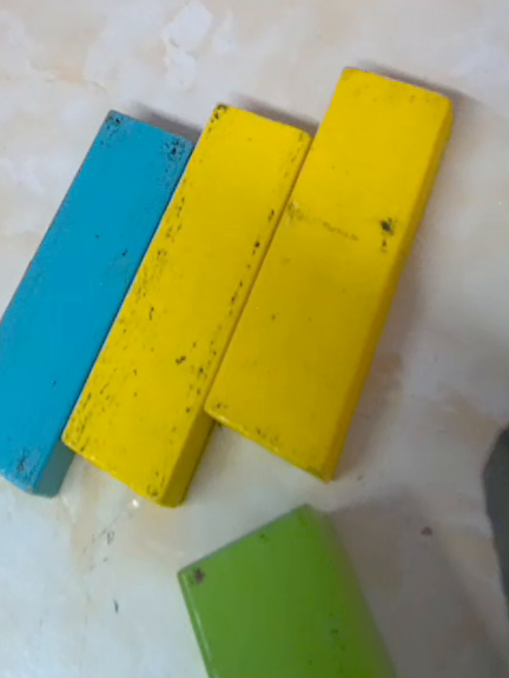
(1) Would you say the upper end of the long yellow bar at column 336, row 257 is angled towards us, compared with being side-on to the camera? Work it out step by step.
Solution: Ends: upper column 400, row 78; lower column 268, row 450
Axis, lower to upper (right, down, forward): x=0.40, y=-0.91, z=0.13
Result: No
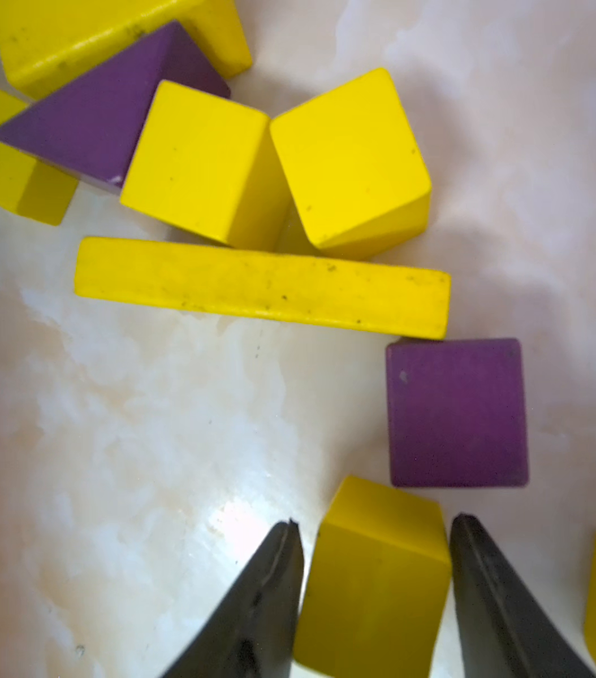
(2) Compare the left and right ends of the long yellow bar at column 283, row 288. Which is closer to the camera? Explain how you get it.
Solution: Ends: left column 76, row 264; right column 449, row 306
Axis, right to left (right, down, forward): x=-0.95, y=-0.12, z=0.30
Result: Right
